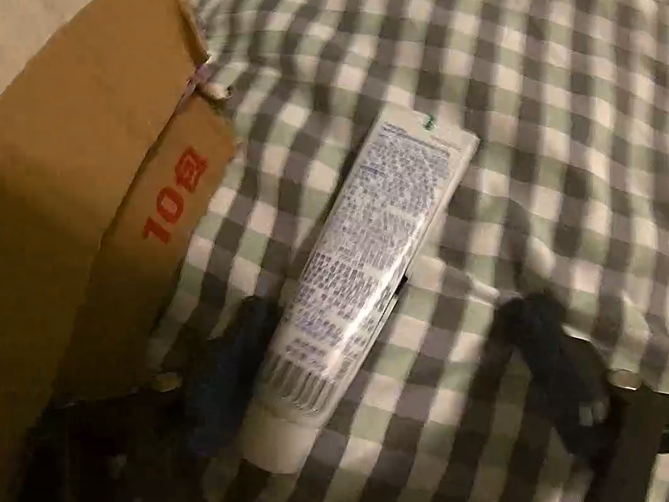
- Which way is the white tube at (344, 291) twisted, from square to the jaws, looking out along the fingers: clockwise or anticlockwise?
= Clockwise
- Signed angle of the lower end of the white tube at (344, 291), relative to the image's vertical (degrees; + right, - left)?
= -26
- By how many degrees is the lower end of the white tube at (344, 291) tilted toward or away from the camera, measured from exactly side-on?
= 7 deg toward the camera
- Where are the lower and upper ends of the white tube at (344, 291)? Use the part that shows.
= (260, 467) and (431, 112)
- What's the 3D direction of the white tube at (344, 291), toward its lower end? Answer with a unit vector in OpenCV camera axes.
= [-0.44, 0.88, -0.18]
